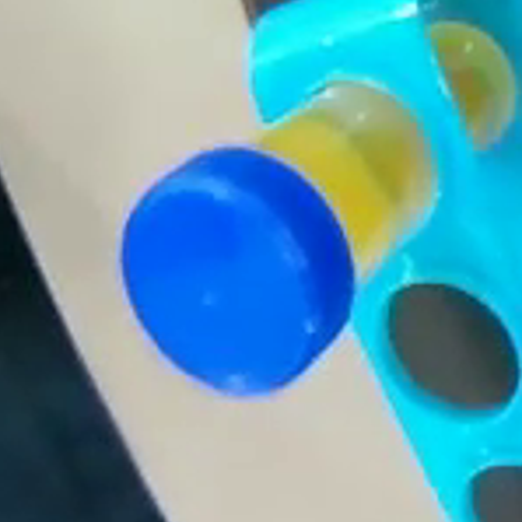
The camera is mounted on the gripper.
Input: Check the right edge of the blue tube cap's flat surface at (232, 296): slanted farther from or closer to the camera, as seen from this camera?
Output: closer
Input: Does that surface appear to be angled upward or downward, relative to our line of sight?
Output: down
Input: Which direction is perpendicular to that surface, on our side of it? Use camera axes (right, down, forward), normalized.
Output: [-0.42, 0.37, -0.83]
